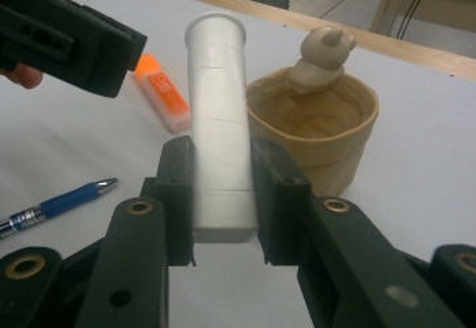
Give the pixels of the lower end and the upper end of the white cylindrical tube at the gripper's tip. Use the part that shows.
<231, 243> and <210, 12>

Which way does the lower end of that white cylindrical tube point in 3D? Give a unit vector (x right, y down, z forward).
[0.10, 0.91, -0.41]

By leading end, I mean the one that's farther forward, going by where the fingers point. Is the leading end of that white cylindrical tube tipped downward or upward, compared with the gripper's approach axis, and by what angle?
Up by 47°.

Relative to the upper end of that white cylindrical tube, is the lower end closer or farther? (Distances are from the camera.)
Closer.

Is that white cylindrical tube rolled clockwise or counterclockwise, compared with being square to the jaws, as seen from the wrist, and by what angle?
CCW by 4°.

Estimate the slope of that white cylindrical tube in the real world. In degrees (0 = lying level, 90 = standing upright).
18°.

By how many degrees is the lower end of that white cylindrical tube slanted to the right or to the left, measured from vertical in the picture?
Right by 5°.

